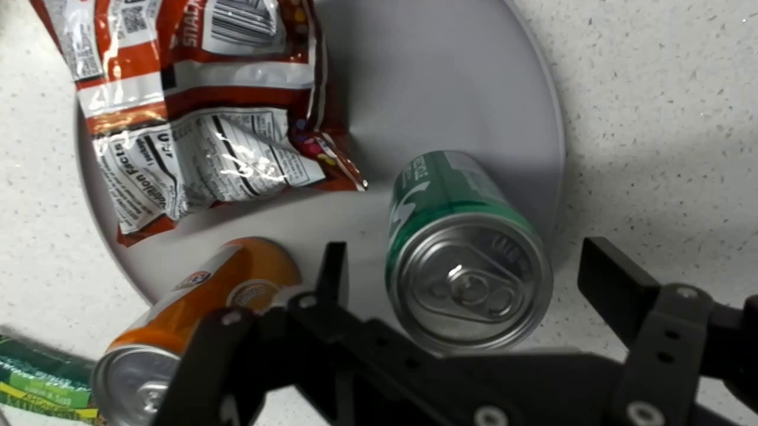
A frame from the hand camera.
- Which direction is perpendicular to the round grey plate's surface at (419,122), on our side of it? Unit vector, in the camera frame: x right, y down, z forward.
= (-0.12, 0.29, -0.95)
